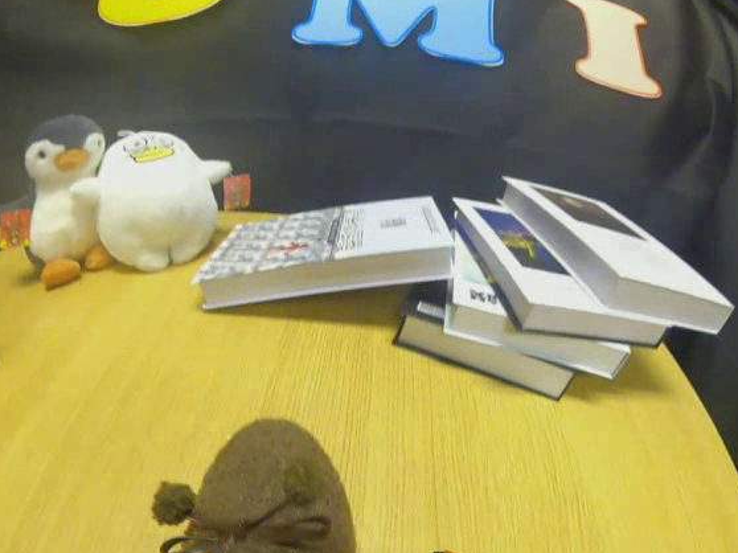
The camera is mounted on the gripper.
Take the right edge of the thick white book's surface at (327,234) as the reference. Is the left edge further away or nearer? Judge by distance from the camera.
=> Further away.
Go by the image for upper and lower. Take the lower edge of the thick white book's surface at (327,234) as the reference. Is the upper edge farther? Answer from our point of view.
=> Yes.
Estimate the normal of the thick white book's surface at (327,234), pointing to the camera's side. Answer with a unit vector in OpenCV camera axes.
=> x=-0.17, y=-0.88, z=-0.45
